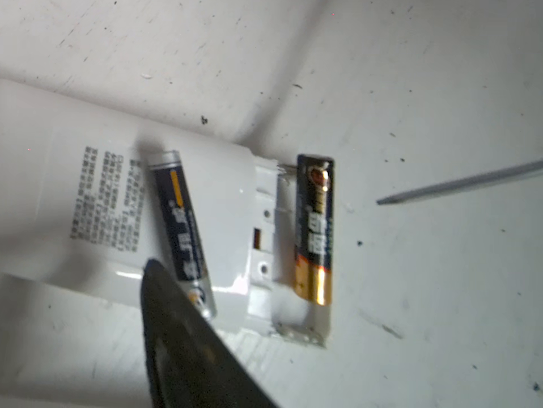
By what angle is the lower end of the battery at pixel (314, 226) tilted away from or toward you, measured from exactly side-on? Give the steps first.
Ends: lower (311, 302); upper (317, 155)
Axis, upper to lower (right, down, forward): x=-0.14, y=0.99, z=-0.06
Result: 2 degrees toward
